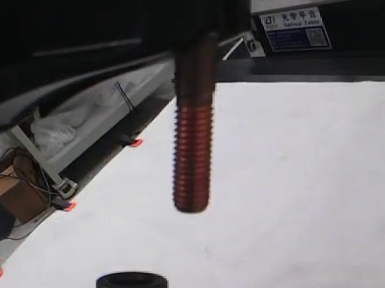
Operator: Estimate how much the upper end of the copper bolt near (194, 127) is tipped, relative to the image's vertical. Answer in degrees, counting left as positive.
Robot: -2
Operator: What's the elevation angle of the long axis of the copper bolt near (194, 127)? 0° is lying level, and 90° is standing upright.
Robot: 56 degrees
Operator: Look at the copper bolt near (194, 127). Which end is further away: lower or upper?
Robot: Lower
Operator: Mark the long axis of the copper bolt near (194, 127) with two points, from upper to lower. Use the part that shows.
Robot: (197, 35) and (192, 212)
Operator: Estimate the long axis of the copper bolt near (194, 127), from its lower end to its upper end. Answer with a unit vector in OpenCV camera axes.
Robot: (0.01, -0.98, -0.19)
